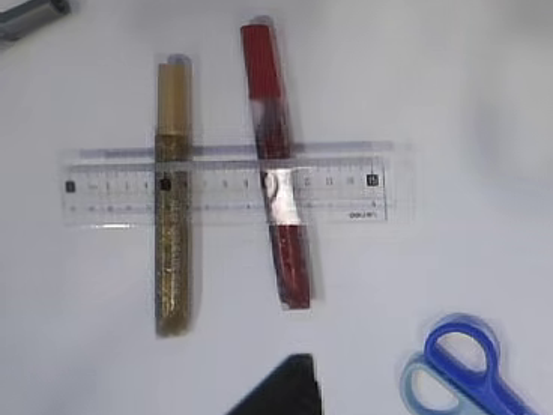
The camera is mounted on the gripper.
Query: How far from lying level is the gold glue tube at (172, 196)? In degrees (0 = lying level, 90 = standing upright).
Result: 0°
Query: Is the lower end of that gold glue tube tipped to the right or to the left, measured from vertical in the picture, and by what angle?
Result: 0°
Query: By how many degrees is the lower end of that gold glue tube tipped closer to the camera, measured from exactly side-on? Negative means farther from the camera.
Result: -7
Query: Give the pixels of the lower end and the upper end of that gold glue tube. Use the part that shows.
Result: (171, 335) and (172, 55)
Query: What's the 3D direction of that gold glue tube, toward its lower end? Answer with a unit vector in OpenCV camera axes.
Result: (-0.02, 0.99, 0.14)
